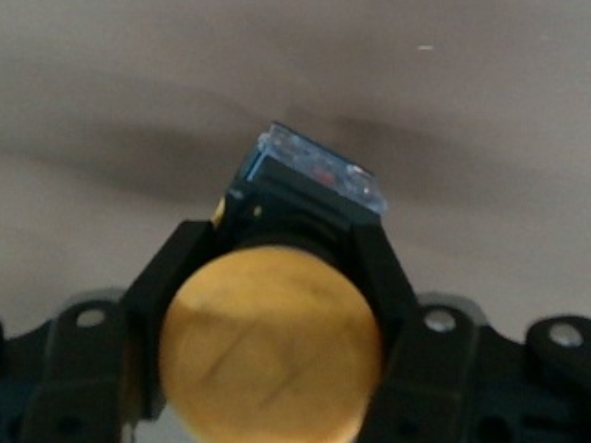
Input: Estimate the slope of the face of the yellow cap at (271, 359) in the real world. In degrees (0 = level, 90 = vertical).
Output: 18°
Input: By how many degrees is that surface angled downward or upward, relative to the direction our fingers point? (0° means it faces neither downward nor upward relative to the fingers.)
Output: 10° upward
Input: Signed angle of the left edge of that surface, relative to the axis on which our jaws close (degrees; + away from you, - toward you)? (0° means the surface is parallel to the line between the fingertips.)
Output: -1
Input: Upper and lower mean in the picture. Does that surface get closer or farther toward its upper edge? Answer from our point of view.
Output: Closer
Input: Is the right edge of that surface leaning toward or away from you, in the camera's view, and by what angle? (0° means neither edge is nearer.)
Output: 3° toward me
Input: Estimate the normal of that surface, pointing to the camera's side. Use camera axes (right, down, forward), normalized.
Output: x=-0.02, y=0.24, z=-0.97
